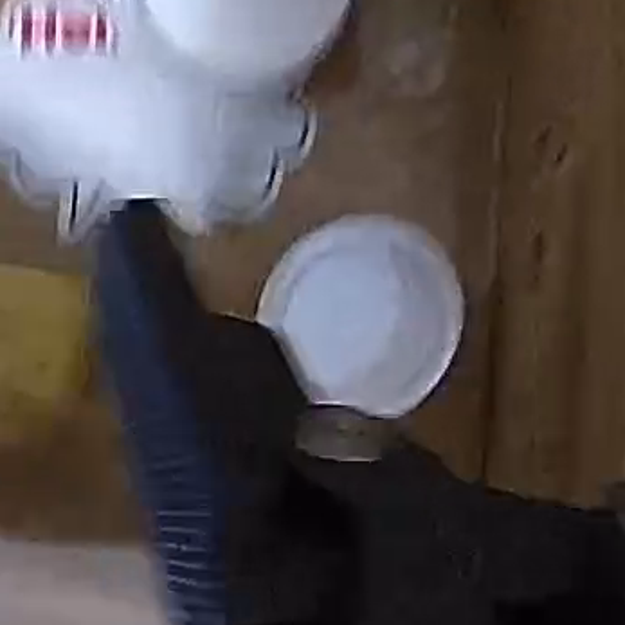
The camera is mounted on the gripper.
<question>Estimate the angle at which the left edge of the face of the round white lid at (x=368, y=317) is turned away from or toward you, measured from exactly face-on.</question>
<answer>toward by 3 deg</answer>
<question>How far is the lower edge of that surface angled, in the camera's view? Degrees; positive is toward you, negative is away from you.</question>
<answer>8</answer>
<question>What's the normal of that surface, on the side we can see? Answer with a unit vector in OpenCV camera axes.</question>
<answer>[0.00, -0.15, -0.99]</answer>
